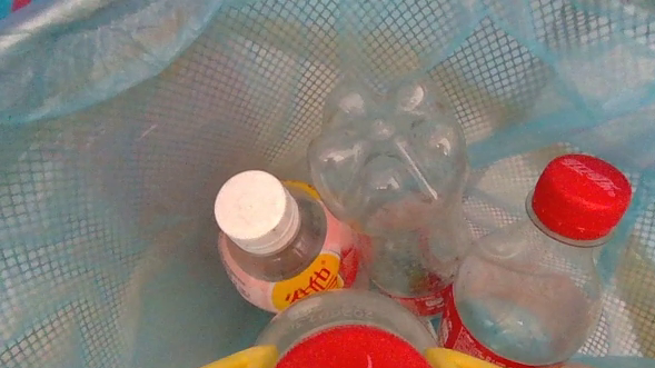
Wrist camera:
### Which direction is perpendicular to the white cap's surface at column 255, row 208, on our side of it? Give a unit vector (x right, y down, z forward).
x=-0.11, y=-0.37, z=-0.92

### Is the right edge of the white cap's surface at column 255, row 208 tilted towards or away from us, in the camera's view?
towards

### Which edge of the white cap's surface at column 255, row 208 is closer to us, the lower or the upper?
lower

